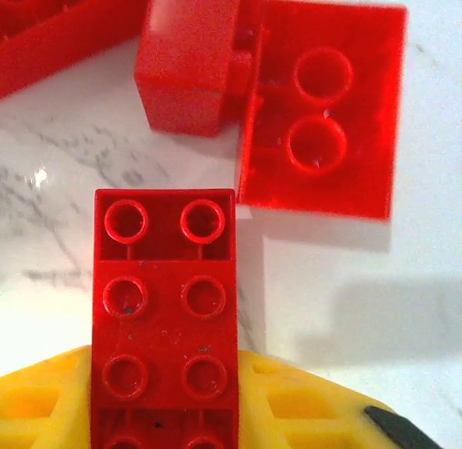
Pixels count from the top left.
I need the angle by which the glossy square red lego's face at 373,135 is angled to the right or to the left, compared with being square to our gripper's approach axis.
7° to the left
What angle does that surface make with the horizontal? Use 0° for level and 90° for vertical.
2°
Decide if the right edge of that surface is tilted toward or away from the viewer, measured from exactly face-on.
away from the viewer
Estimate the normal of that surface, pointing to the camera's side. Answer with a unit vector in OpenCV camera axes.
[0.07, -0.07, -1.00]
